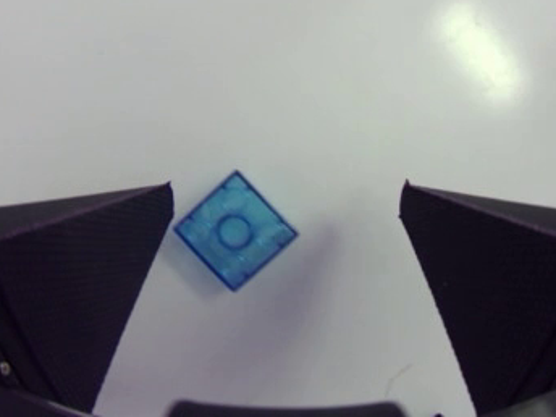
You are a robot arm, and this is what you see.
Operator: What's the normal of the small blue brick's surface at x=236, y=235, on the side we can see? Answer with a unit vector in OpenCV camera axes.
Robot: x=0.04, y=0.07, z=-1.00
